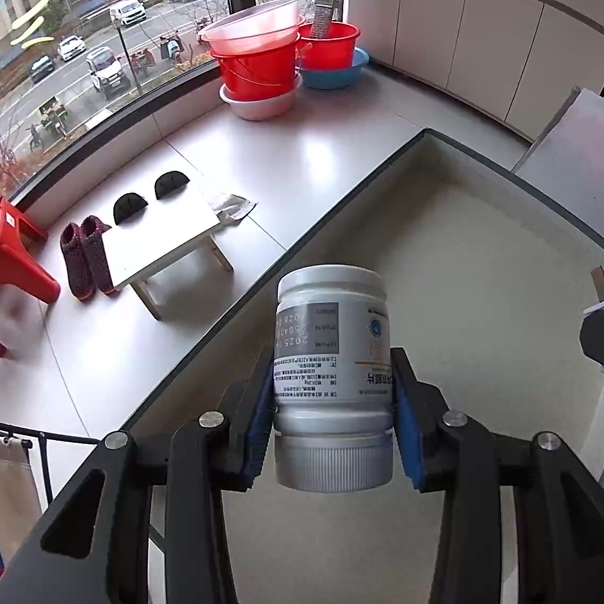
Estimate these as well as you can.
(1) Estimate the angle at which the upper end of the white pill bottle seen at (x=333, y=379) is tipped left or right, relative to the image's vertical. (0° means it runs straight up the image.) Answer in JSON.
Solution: {"direction": "left", "degrees": 1}
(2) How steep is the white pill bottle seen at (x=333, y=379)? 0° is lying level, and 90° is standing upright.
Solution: 7 degrees
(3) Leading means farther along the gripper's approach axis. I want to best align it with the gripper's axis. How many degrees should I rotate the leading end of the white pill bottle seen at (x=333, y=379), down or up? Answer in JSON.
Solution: {"turn": "down", "degrees": 52}
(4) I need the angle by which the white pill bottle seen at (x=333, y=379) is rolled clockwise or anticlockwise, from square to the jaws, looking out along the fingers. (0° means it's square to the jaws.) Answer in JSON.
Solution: {"direction": "anticlockwise", "degrees": 1}
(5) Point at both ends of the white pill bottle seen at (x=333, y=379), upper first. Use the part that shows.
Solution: (x=331, y=264) and (x=335, y=491)
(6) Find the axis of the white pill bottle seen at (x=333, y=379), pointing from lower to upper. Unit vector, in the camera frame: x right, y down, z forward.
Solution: [0.02, -0.95, 0.31]
